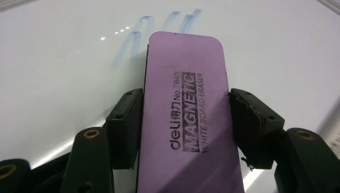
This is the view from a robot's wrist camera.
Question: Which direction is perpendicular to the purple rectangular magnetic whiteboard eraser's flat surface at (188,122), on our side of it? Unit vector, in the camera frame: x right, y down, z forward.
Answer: x=0.12, y=-0.42, z=-0.90

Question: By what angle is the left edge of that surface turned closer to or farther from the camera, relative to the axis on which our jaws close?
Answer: 7° closer.

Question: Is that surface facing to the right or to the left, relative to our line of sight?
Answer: Right.

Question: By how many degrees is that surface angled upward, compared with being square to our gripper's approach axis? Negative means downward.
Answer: 42

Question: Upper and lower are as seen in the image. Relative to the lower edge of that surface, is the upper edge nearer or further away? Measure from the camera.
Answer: Further away.

